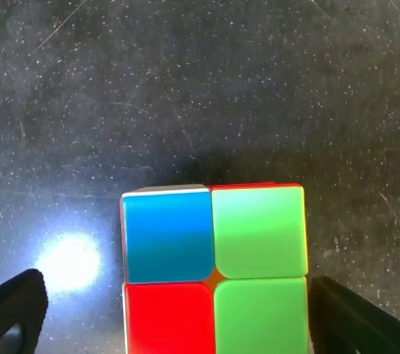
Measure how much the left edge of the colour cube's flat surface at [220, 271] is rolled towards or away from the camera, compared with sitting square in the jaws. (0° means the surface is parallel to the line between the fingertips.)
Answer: Away by 2 deg
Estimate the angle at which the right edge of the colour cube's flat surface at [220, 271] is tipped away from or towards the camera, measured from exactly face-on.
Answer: Away by 5 deg
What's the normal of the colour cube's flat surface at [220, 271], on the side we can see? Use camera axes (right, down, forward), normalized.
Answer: x=0.03, y=-0.02, z=-1.00
